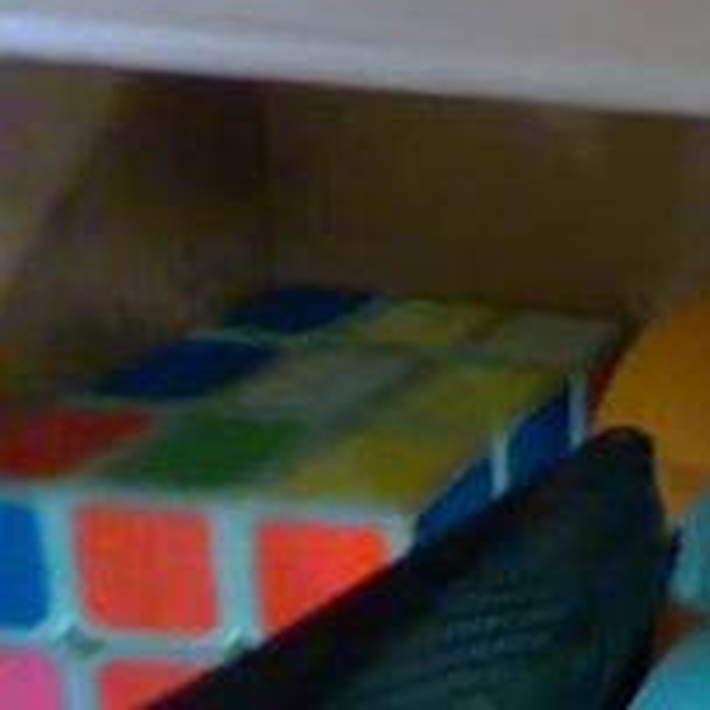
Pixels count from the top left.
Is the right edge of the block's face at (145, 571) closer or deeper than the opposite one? Closer.
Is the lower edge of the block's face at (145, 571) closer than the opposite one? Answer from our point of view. No.
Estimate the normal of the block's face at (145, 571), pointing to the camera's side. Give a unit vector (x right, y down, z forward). [-0.55, 0.35, -0.76]
